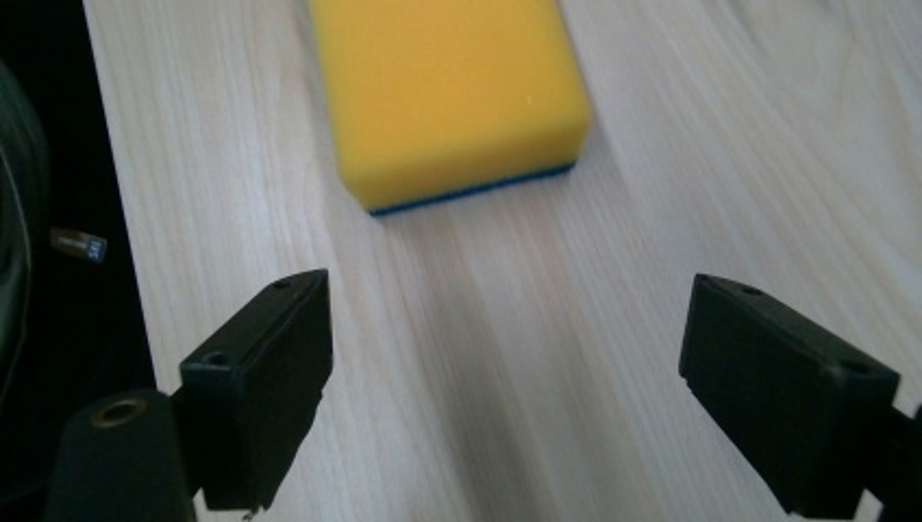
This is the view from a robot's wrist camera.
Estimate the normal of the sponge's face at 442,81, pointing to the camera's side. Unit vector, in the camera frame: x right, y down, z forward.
[-0.06, -0.19, -0.98]
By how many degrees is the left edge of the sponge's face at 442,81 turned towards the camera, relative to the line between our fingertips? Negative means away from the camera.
-4
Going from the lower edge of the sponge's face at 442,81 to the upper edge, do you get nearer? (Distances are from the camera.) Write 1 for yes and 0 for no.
0
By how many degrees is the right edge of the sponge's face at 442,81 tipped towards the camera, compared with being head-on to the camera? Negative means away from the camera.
7
